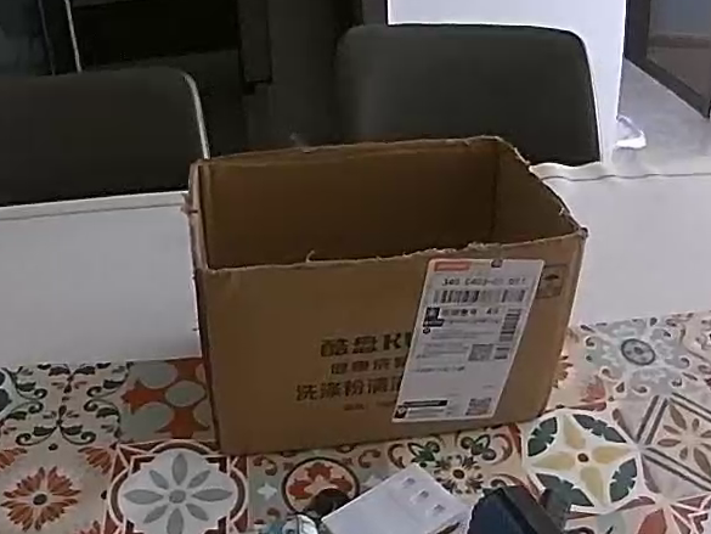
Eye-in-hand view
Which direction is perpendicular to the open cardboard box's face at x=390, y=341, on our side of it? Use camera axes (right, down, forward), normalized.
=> (0.16, 0.54, -0.82)
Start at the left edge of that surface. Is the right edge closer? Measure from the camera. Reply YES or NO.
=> NO
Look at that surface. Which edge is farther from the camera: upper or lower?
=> The lower edge.
